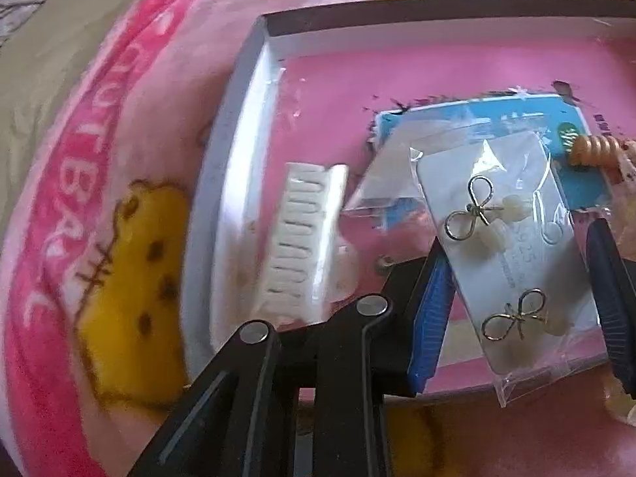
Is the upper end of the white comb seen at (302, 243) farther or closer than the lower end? farther
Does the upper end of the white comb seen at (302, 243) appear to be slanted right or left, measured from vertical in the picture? right
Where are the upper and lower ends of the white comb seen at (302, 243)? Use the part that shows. (323, 157) and (287, 330)
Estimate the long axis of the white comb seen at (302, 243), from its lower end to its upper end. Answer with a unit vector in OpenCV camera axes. (0.20, -0.88, 0.42)
